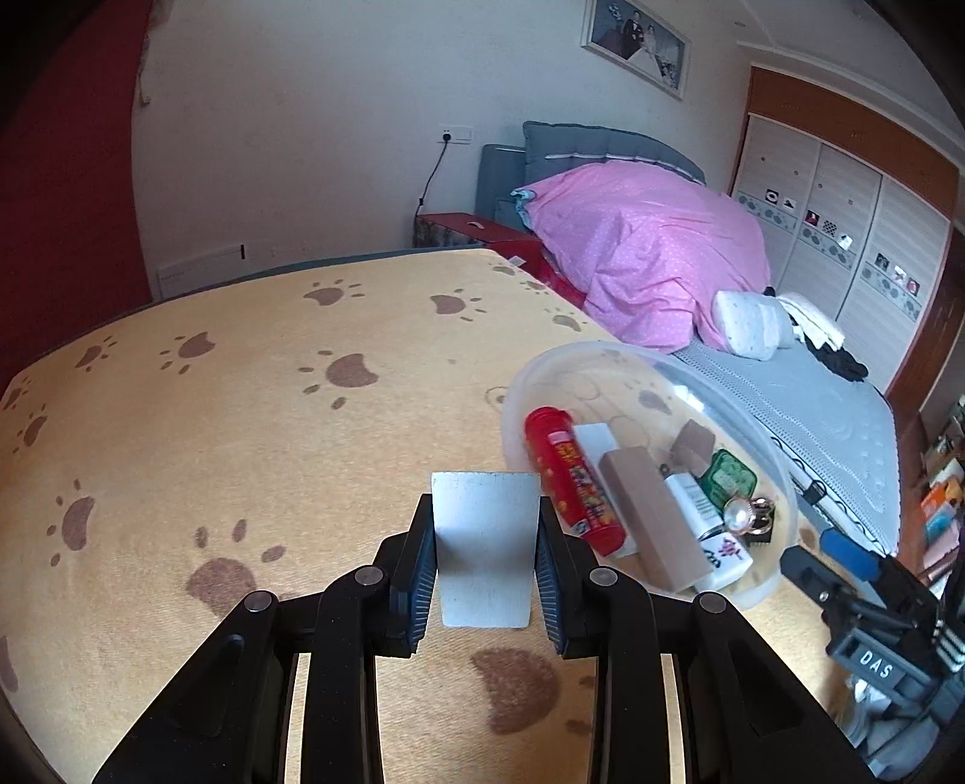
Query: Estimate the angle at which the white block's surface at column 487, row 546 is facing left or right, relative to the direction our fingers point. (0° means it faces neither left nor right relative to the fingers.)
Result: 1° left.
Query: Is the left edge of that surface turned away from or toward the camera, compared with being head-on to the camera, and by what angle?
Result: 0°.
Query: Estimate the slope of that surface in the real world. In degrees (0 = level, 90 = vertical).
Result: 59°.
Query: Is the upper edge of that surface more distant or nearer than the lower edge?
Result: Nearer.
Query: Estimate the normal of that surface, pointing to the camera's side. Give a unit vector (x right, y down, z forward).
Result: [-0.01, 0.16, -0.99]
